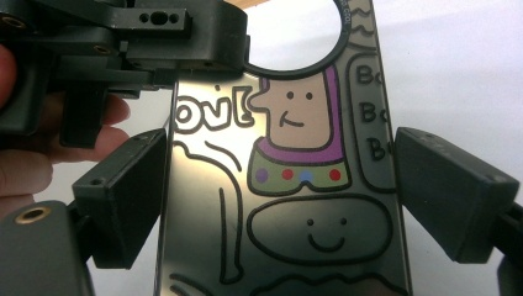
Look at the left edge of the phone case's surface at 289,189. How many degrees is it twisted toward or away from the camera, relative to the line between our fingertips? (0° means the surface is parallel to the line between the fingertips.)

4° away from the camera

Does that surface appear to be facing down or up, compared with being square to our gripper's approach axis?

Up

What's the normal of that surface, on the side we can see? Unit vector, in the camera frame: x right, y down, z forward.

x=-0.05, y=-0.20, z=-0.98

